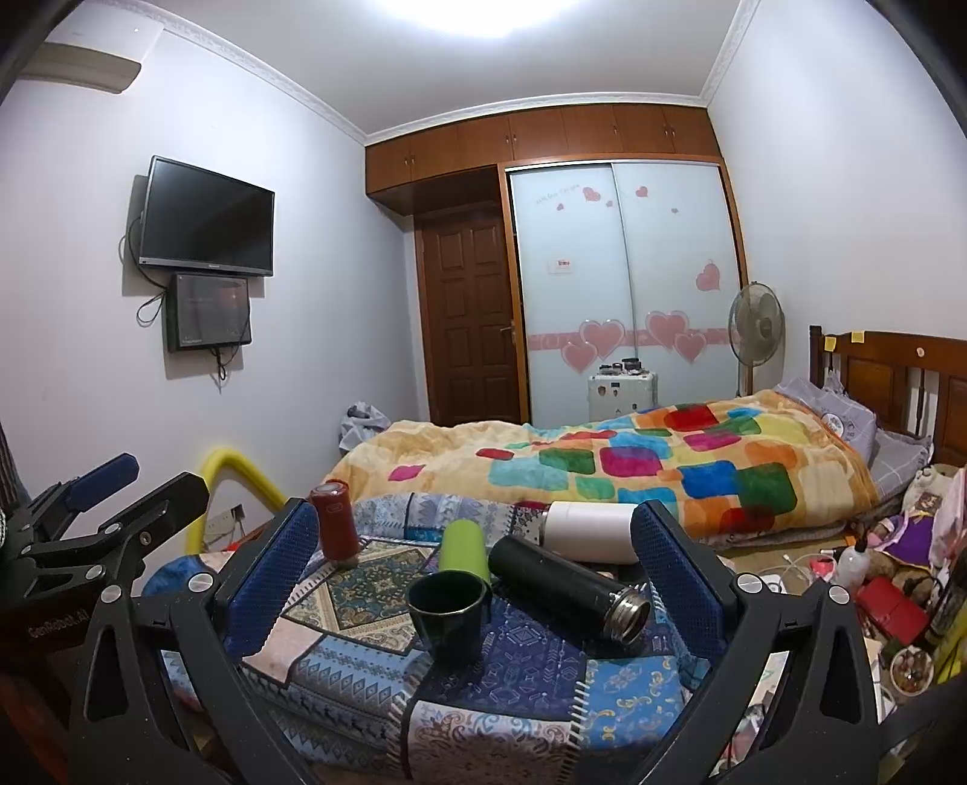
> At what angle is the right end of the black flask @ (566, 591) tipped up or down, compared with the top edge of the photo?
down by 29°
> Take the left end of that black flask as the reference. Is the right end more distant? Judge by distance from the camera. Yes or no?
no
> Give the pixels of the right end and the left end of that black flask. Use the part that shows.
(642, 630) and (492, 547)
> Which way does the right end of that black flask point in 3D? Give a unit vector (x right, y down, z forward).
[0.59, 0.08, -0.81]
